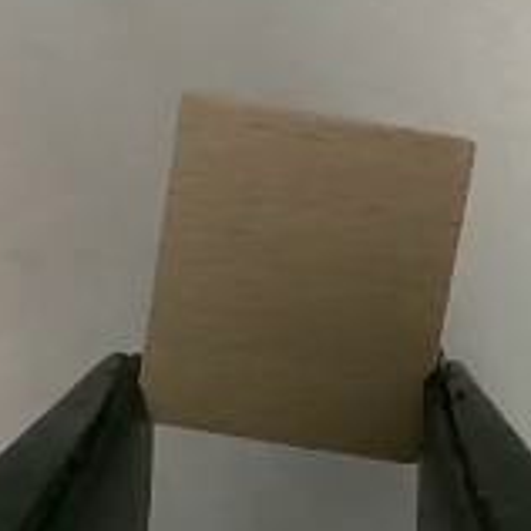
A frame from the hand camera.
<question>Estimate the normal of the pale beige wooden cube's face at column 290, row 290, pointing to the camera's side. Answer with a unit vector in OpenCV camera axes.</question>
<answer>x=-0.06, y=0.16, z=-0.99</answer>
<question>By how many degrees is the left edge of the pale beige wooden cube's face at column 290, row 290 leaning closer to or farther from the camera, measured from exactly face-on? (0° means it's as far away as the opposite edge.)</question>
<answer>2 deg farther</answer>
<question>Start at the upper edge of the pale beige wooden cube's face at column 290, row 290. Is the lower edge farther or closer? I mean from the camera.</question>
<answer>farther</answer>
